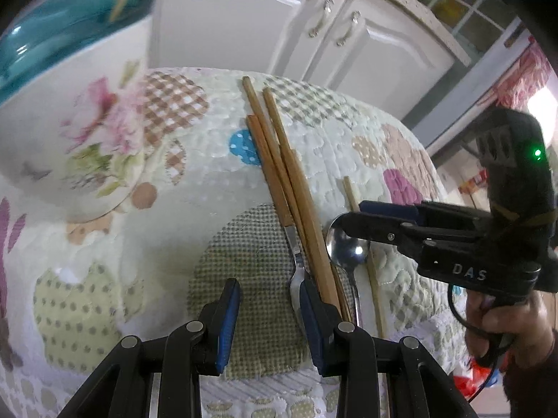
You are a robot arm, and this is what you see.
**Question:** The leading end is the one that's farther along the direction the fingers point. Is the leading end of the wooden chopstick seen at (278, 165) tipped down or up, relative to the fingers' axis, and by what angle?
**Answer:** 57° up

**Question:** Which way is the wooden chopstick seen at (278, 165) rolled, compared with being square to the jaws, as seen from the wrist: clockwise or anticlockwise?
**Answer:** Anticlockwise

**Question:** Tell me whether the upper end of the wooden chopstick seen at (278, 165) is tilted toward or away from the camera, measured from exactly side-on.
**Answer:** Away from the camera

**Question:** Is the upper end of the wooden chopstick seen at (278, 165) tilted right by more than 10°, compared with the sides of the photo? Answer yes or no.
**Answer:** No

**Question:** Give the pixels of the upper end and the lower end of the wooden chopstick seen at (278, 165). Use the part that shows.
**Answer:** (244, 76) and (309, 256)

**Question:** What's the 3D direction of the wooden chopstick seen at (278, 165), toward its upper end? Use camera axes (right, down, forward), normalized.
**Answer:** [-0.27, -0.89, 0.38]

